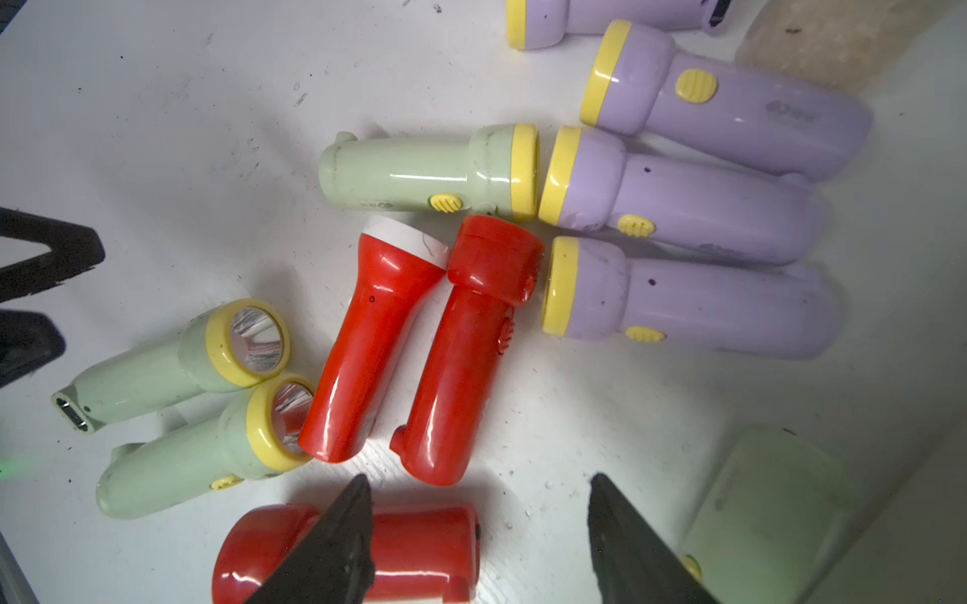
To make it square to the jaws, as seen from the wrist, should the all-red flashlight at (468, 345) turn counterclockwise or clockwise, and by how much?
Turn it 20 degrees counterclockwise

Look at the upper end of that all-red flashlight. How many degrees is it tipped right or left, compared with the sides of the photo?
18 degrees right

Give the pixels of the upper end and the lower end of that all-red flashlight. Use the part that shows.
(507, 222) and (425, 481)

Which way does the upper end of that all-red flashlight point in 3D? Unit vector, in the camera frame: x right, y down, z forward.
[0.32, -0.95, -0.02]

